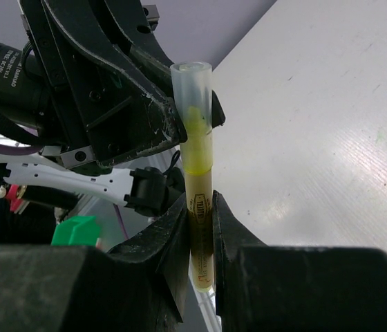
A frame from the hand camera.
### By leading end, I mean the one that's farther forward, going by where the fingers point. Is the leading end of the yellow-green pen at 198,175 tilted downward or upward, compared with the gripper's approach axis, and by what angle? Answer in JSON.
{"direction": "up", "degrees": 69}

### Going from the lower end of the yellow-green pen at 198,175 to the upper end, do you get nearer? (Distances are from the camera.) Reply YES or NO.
YES

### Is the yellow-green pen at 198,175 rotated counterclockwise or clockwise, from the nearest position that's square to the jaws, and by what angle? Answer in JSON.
{"direction": "CCW", "degrees": 1}

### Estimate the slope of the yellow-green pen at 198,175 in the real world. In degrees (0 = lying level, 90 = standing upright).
40 degrees

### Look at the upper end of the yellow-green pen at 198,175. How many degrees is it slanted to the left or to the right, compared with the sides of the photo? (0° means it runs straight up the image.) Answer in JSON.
{"direction": "left", "degrees": 3}

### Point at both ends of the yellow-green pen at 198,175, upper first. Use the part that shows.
192,62 and 204,291

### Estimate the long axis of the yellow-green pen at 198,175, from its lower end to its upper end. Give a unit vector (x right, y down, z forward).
[-0.05, -0.87, -0.49]

